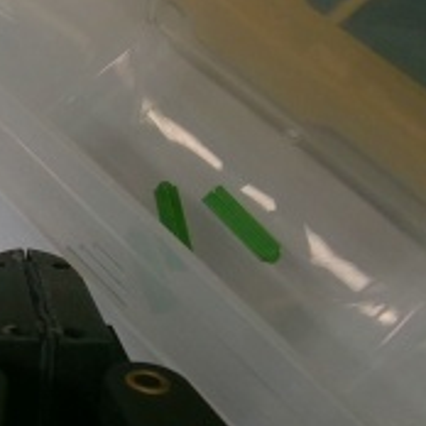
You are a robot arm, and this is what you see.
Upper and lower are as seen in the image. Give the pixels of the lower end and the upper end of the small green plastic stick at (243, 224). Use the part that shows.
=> (277, 259) and (211, 191)
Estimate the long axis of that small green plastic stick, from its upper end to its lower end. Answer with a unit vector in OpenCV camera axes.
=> [0.66, 0.75, -0.08]
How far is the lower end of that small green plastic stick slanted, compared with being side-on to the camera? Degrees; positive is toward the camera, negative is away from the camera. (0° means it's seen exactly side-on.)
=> 2
